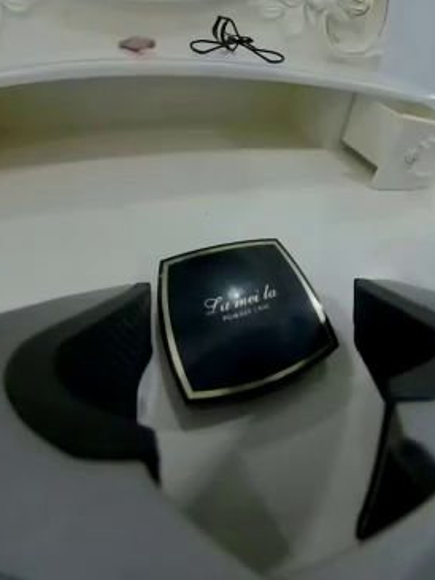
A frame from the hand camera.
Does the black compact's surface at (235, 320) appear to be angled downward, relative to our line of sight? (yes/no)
no
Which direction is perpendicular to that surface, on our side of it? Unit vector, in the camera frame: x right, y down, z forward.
x=0.01, y=-0.38, z=-0.92
